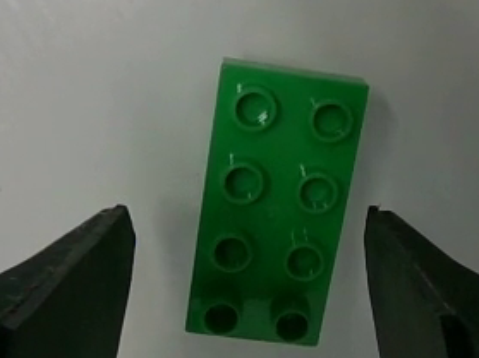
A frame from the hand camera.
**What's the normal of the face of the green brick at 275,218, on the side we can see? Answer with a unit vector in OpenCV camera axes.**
(0.00, 0.30, -0.95)

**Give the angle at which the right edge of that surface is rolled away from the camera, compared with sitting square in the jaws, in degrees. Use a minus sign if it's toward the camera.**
3

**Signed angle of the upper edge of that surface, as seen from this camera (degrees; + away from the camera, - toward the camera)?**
-21

